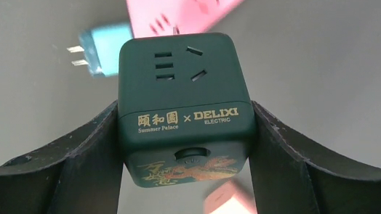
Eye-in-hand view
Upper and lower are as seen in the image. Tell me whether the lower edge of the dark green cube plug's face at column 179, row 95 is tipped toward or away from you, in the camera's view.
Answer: toward me
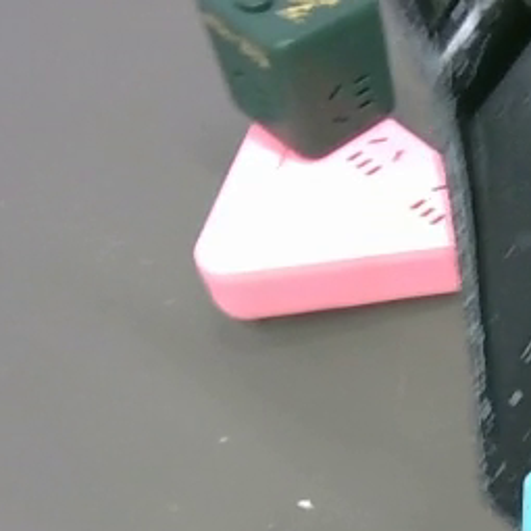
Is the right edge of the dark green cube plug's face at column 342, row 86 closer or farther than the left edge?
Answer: farther
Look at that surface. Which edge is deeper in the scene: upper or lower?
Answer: the lower edge
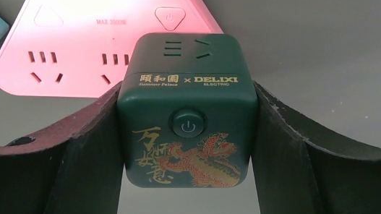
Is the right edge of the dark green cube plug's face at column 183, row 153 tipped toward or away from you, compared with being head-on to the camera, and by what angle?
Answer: 1° away from me
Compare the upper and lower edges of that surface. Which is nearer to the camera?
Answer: the upper edge
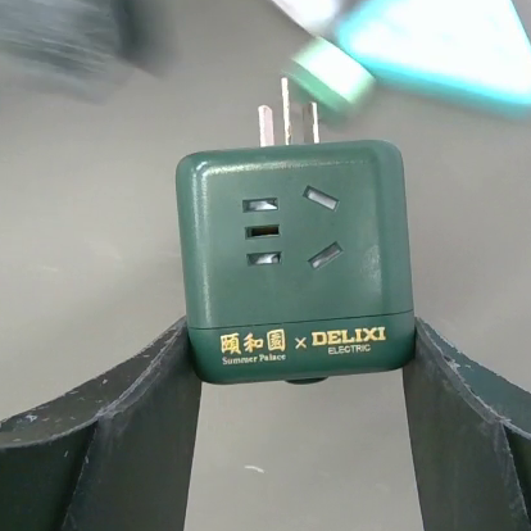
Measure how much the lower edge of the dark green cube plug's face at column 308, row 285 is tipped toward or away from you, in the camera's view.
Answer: 6° away from me
